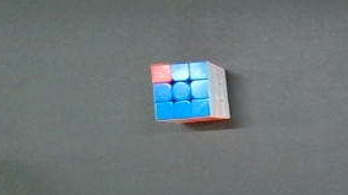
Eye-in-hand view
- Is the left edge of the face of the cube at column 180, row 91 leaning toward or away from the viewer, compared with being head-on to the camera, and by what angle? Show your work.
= Normal (right, down, forward): [-0.39, -0.09, -0.92]
Result: away by 22°
